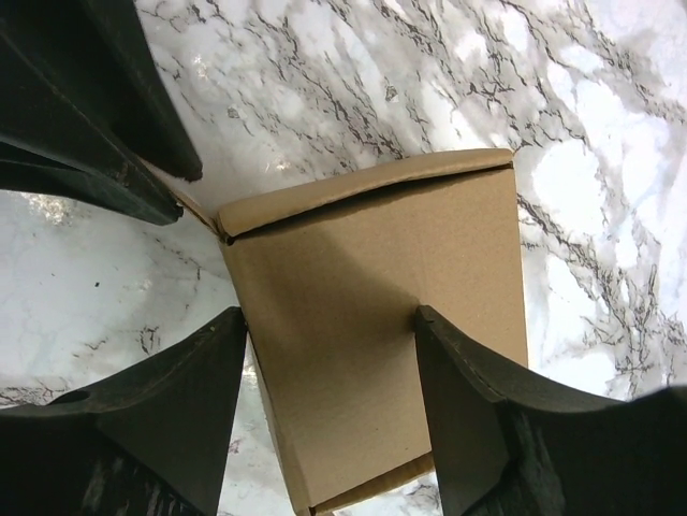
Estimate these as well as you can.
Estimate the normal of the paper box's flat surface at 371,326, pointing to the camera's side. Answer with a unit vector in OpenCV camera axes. (0.37, 0.24, -0.90)
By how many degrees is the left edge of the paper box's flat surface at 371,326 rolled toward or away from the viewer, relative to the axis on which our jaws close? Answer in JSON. {"direction": "toward", "degrees": 22}
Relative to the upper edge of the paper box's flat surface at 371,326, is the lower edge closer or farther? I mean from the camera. farther
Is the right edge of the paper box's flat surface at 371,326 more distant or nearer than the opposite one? more distant
